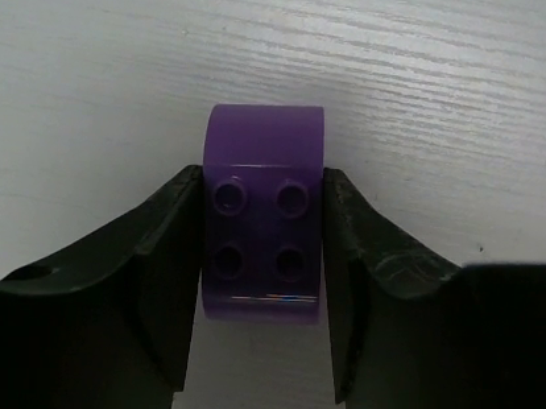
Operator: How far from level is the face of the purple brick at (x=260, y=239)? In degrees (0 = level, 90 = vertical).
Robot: 2°
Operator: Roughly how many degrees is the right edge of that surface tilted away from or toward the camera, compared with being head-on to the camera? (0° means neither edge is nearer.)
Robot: 5° toward
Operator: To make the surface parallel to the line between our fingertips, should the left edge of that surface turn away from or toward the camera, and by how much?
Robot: Turn it 2° toward the camera
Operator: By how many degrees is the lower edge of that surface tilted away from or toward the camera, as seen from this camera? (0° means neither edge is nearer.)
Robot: 13° away
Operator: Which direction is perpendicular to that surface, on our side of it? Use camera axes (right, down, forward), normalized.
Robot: [-0.06, 0.16, -0.98]
